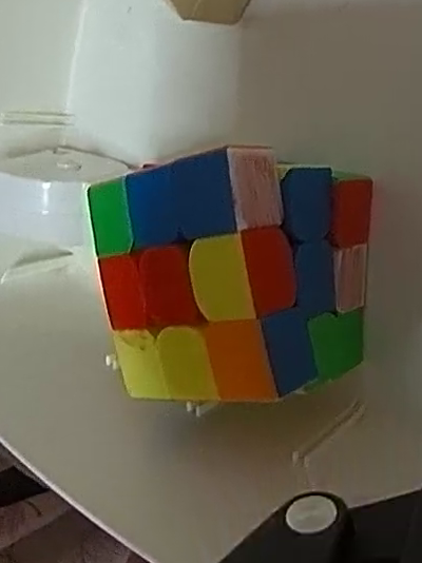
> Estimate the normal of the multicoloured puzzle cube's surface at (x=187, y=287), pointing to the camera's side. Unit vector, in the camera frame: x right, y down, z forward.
x=-0.65, y=0.19, z=-0.74
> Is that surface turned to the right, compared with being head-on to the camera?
No.
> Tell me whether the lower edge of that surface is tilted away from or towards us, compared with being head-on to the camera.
Away from us.
